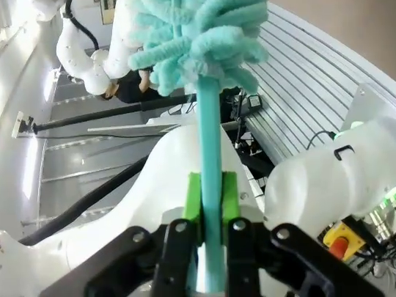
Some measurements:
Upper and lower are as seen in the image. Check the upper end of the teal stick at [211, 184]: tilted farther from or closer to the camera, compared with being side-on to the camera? Closer
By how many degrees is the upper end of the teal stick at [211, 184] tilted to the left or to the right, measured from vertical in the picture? 2 degrees left
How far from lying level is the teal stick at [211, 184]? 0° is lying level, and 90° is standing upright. 7 degrees
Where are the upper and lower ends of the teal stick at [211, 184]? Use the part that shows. [206, 76] and [215, 292]
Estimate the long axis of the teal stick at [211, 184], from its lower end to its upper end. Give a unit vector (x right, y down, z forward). x=-0.05, y=-0.98, z=-0.20
